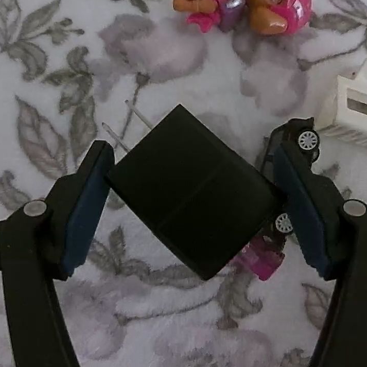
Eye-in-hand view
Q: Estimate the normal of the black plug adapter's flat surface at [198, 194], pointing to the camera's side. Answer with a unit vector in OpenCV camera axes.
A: [-0.04, 0.02, -1.00]
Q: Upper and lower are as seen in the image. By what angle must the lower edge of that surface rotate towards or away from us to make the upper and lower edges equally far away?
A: turn it 3 degrees towards us
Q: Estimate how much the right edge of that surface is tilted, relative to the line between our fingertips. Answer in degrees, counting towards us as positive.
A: 2
